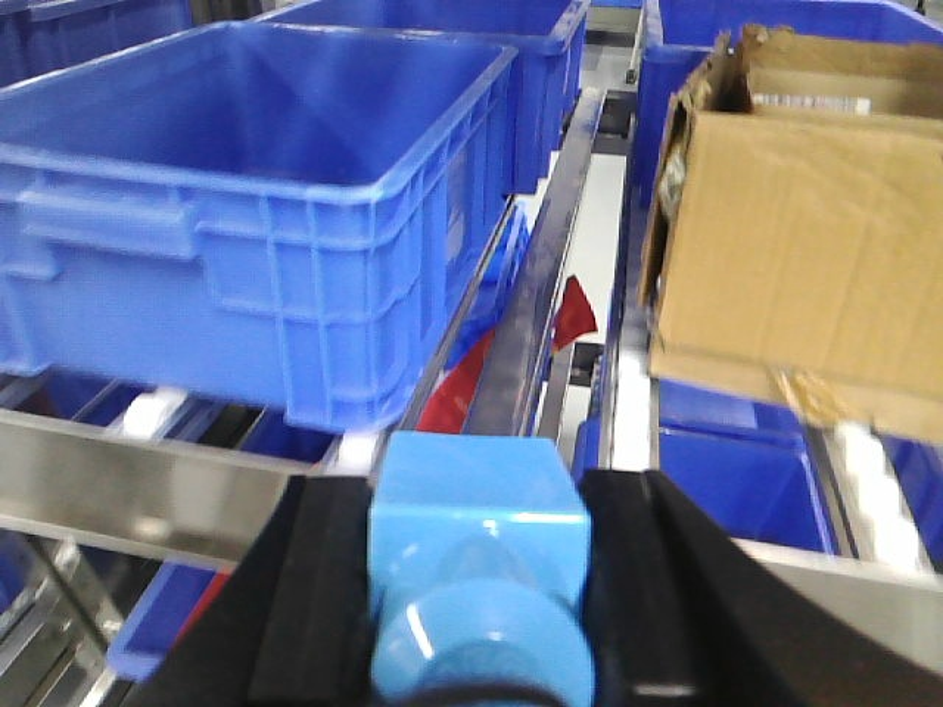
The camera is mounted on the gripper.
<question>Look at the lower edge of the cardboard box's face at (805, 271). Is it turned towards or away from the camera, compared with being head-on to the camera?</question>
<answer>away from the camera</answer>
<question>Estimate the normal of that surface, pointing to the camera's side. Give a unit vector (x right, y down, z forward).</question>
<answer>(-0.33, 0.51, -0.80)</answer>
